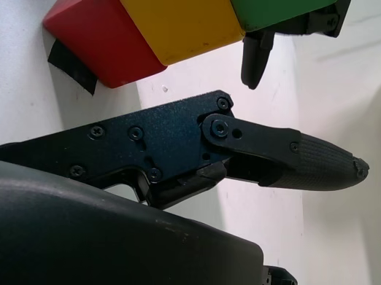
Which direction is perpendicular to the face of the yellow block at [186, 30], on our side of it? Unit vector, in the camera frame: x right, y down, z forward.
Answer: [-0.21, 0.73, -0.65]
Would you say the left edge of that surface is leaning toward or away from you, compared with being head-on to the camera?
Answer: Away.
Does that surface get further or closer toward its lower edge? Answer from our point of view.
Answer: Further.
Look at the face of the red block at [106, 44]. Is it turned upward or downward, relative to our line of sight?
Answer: Down.
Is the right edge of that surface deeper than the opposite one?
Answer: Nope.
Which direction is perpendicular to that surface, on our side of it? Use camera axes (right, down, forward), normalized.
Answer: [-0.19, 0.76, -0.62]
